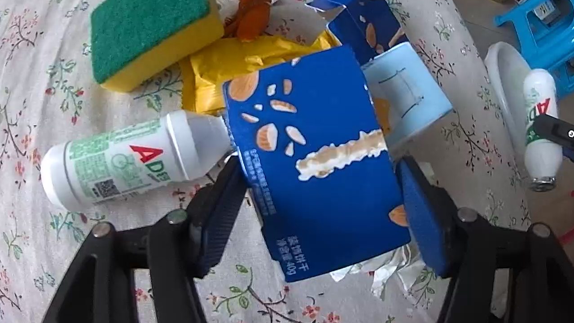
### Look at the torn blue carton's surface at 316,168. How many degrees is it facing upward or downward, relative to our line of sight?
4 degrees down

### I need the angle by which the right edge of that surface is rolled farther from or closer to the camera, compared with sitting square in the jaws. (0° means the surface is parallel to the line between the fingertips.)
1 degree farther

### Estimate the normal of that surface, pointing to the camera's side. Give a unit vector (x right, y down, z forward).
(-0.09, 0.04, -1.00)

